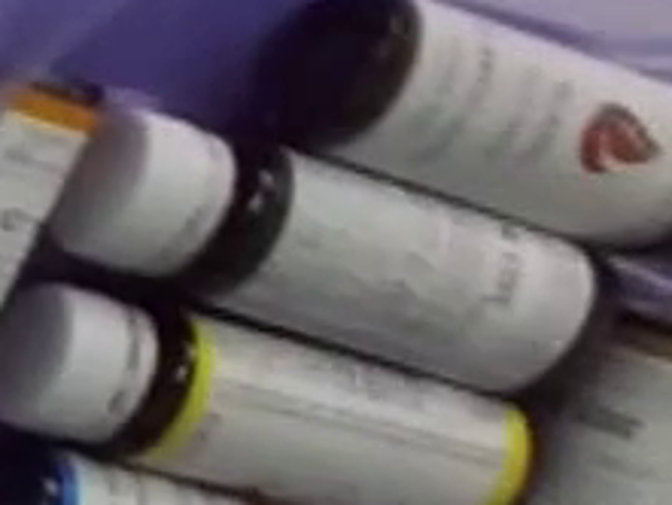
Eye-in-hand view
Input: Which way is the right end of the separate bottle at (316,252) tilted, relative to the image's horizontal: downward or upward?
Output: down
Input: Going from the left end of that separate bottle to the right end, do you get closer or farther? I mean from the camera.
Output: farther
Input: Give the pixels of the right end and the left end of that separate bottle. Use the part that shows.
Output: (579,342) and (75,170)
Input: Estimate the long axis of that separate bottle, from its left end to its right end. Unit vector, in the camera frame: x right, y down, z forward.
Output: [0.77, 0.34, 0.54]
